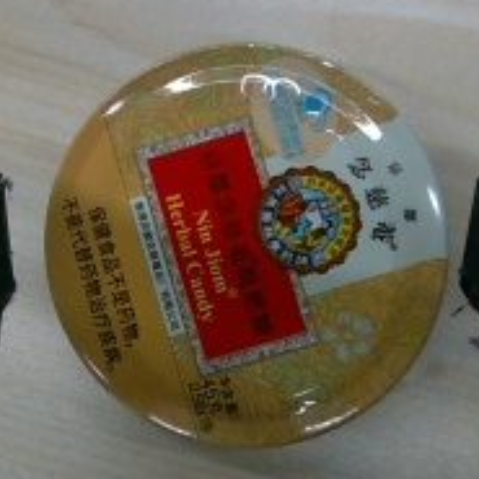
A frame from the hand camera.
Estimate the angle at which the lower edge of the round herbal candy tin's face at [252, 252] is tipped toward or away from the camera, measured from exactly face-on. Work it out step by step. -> Normal (right, down, forward): x=0.04, y=0.08, z=-1.00
Result: 6 deg away
